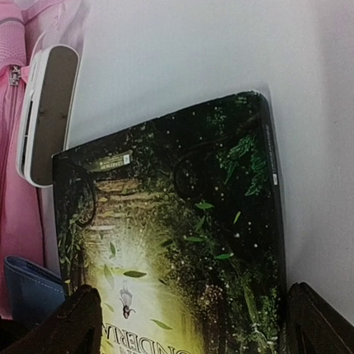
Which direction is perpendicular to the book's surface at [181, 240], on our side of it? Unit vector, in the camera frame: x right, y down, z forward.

(-0.60, -0.02, -0.80)

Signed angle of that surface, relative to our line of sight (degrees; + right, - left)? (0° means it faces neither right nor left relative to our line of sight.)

-37

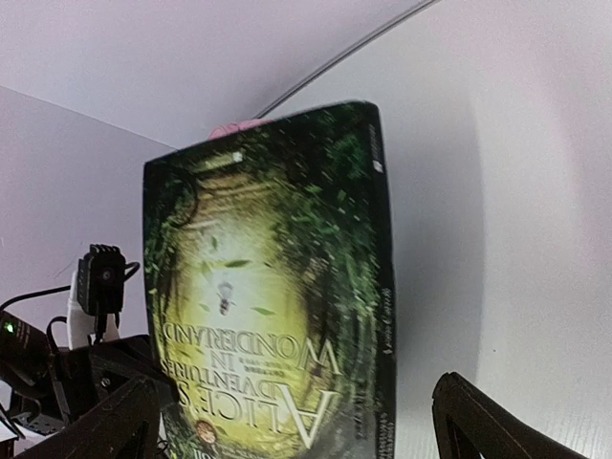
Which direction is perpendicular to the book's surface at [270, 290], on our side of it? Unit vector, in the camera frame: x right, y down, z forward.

(-0.42, -0.06, -0.90)

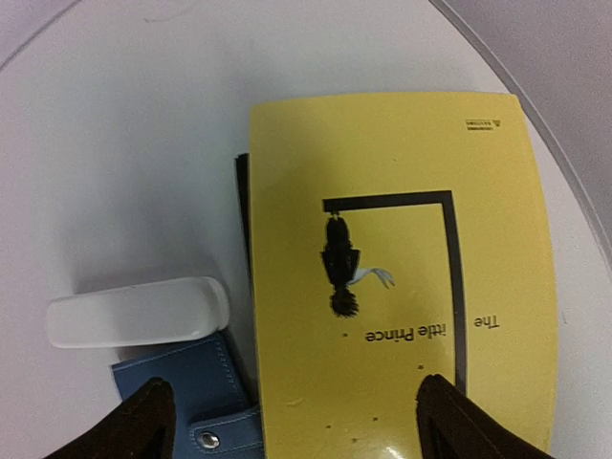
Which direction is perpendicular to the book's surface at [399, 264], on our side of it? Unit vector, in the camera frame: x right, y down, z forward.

(-0.08, -0.16, -0.98)

